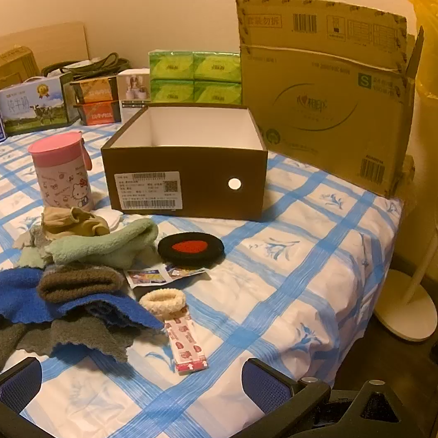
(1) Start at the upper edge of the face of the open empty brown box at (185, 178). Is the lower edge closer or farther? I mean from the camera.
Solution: farther
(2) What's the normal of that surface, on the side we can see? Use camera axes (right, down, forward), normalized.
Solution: (-0.01, 0.52, -0.85)
